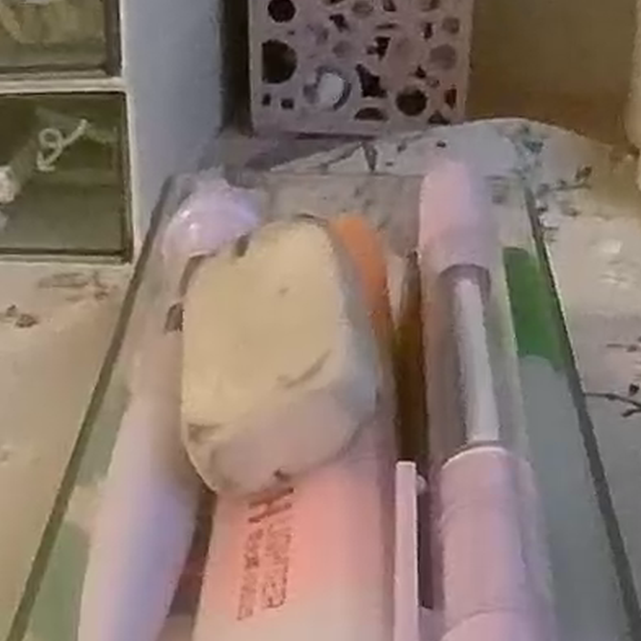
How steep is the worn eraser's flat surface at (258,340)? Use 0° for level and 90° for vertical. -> 24°
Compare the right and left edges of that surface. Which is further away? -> Left
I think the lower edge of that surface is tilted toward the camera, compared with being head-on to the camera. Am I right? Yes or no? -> Yes
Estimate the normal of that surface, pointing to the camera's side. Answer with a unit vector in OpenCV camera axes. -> x=-0.38, y=-0.74, z=-0.55
